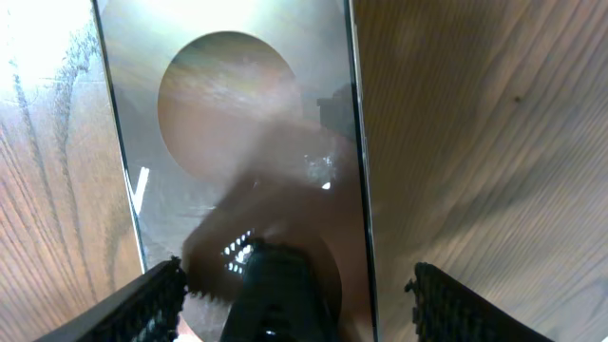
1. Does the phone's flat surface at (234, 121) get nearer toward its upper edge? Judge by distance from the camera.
Yes
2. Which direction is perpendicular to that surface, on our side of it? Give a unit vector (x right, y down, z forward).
(0.11, 0.55, -0.83)
